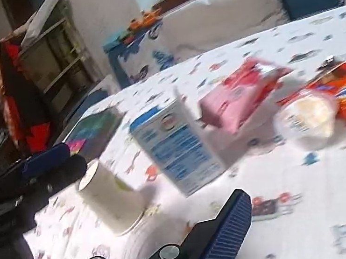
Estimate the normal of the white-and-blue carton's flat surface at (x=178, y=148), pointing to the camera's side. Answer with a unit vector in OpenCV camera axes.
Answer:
(0.05, 0.45, -0.89)
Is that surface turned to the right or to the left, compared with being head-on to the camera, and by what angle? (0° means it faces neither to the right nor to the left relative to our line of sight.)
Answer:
right by 5 degrees
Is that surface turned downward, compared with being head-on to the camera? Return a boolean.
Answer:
true
